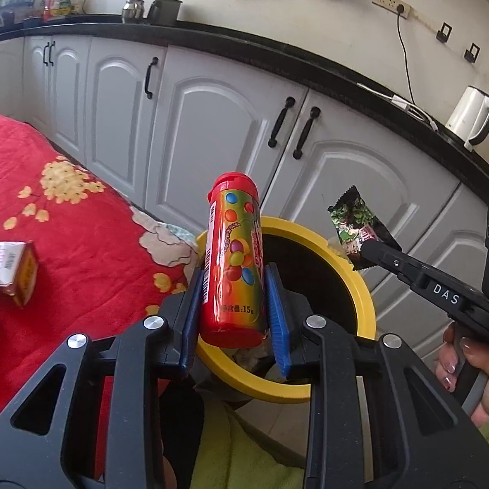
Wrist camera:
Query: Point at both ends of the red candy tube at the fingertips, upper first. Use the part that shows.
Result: (234,172) and (233,348)
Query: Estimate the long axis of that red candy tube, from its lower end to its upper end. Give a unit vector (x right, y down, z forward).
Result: x=-0.02, y=-0.84, z=0.55
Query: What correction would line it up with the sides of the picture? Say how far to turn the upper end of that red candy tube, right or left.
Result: 0°
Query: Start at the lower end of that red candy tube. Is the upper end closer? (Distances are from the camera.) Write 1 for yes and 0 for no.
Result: 0
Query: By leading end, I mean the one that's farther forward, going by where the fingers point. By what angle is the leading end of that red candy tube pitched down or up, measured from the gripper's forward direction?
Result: 35° up
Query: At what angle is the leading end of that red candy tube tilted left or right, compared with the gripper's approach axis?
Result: 1° right
